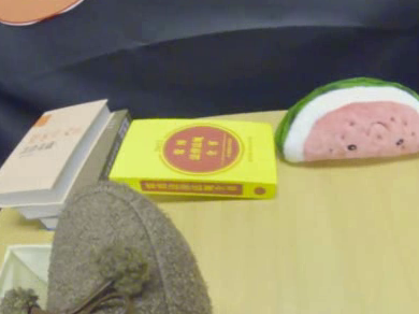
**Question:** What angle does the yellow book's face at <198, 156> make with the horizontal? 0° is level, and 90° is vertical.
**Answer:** 11 degrees

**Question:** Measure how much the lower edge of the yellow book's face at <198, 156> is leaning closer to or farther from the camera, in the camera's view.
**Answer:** 48 degrees closer

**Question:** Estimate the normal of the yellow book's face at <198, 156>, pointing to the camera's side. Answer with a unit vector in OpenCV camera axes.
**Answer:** (0.01, -0.74, -0.67)

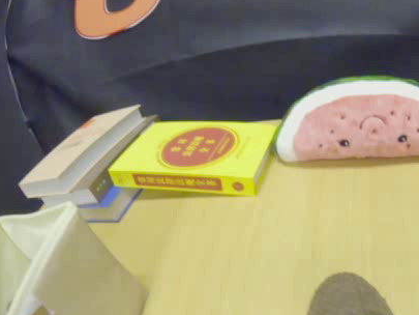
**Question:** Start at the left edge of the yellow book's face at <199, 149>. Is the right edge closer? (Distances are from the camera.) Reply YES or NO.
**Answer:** YES

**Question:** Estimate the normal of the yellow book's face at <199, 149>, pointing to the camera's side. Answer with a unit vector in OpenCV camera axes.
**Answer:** (-0.14, -0.81, -0.57)

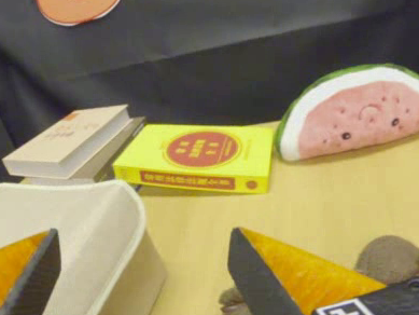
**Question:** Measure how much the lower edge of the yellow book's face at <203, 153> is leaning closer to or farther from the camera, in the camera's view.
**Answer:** 55 degrees closer

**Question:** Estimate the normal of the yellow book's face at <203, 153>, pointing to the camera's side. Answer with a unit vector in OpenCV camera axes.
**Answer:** (-0.04, -0.81, -0.59)

